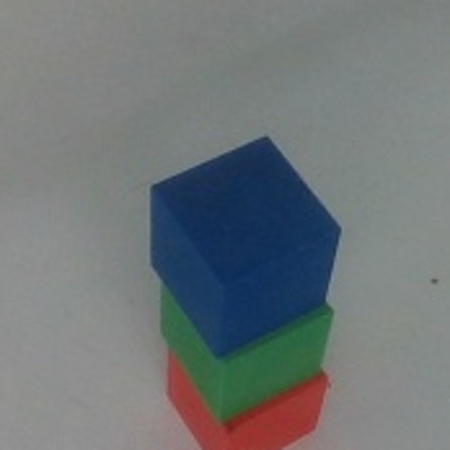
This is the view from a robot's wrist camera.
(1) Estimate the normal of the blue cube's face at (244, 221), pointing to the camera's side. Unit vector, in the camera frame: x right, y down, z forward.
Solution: x=0.01, y=-0.59, z=-0.80
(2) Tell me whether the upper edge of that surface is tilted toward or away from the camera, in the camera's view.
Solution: Away from the camera
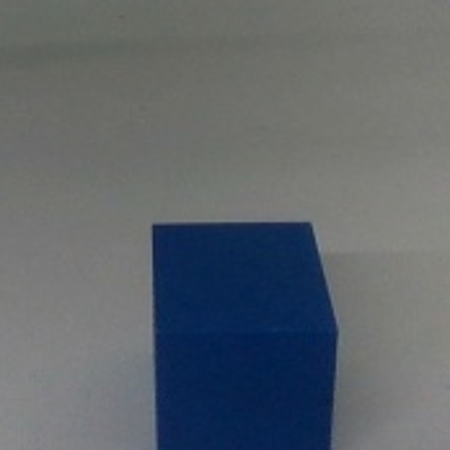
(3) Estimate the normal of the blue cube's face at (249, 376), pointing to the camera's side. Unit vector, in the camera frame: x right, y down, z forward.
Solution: x=0.10, y=0.55, z=-0.83
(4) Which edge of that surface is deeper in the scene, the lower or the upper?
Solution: The lower edge
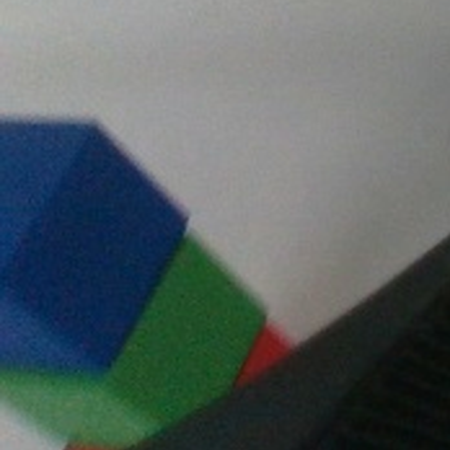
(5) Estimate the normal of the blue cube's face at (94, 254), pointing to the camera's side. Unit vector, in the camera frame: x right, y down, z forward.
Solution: x=0.70, y=-0.01, z=-0.71
